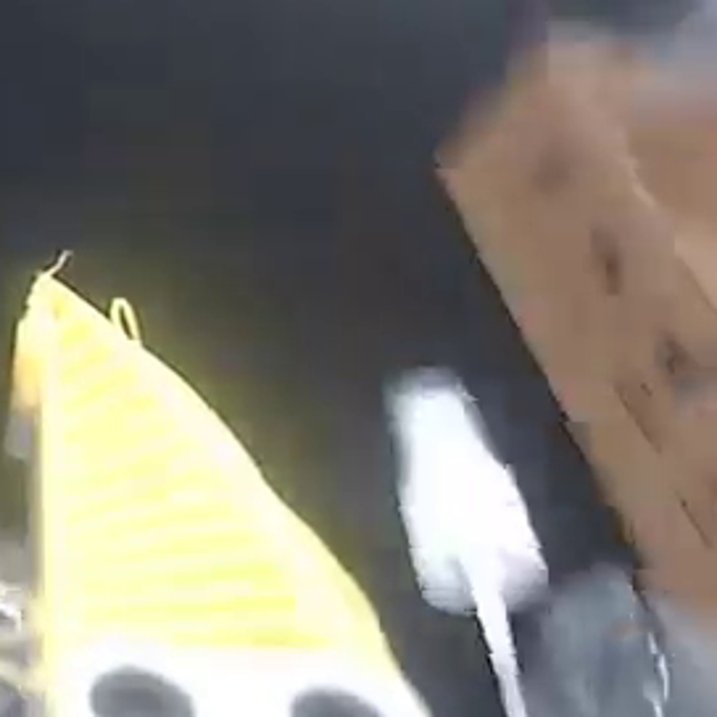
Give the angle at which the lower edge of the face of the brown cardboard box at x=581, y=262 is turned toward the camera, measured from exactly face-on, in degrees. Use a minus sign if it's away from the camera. 4
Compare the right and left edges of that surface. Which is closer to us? right
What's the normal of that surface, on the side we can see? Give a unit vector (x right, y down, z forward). x=-0.85, y=-0.02, z=-0.52
